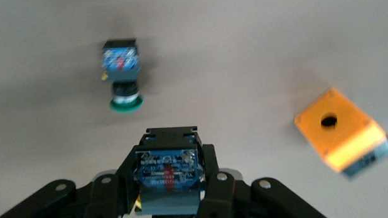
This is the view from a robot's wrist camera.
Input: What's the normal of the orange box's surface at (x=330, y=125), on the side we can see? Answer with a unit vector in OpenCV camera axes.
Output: (-0.73, -0.48, -0.49)
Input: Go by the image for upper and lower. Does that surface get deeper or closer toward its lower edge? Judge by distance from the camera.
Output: closer
